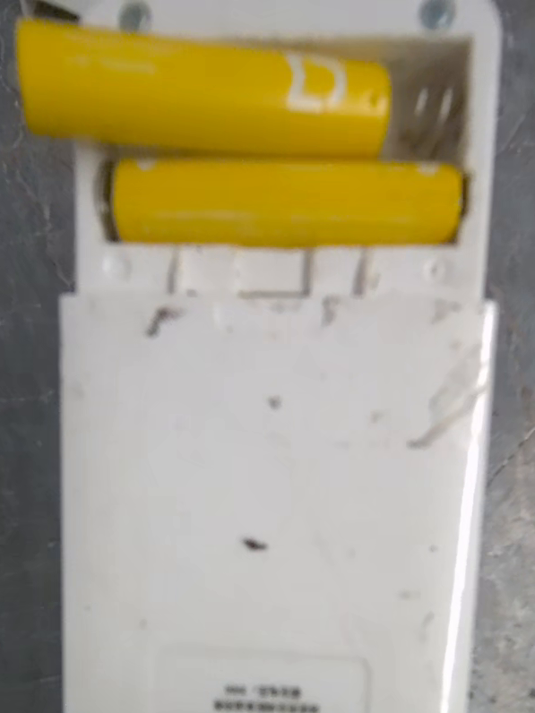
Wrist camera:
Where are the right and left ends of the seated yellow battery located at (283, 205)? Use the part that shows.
(462, 209) and (108, 201)

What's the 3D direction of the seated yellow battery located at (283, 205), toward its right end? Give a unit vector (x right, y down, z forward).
x=1.00, y=0.03, z=-0.04

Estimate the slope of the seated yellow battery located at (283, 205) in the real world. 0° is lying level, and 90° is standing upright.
8°

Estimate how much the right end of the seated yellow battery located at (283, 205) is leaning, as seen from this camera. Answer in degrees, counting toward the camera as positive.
1

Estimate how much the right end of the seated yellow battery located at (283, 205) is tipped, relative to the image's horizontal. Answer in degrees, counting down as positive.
1

